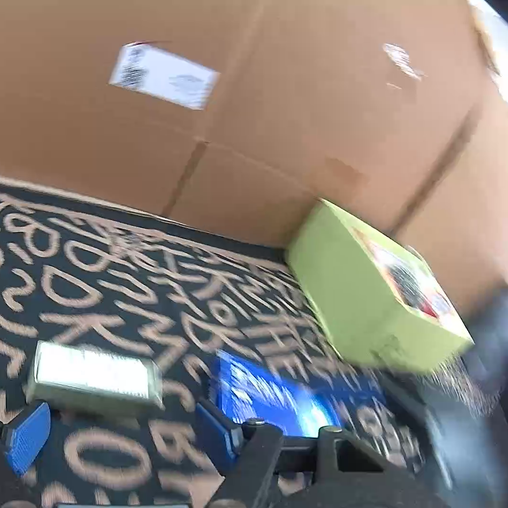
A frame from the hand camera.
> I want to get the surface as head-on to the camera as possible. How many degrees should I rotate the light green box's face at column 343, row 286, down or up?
turn it 16° down
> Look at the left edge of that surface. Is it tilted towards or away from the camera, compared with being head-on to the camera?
away
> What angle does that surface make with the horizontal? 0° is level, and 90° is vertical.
87°
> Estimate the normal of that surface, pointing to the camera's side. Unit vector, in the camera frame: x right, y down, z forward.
[-0.79, -0.25, -0.56]
